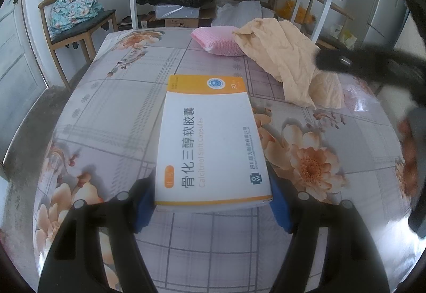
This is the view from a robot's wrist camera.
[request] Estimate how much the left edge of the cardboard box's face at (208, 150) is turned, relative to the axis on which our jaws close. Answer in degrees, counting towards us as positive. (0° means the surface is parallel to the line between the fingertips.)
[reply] 3
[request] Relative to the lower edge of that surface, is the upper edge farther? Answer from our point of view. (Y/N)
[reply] Y
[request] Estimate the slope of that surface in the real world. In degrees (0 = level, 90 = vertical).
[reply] 4°.
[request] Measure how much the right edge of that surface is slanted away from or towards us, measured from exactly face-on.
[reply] 3° away from us.
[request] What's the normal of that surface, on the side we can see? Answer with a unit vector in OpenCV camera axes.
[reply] [0.06, -0.47, -0.88]
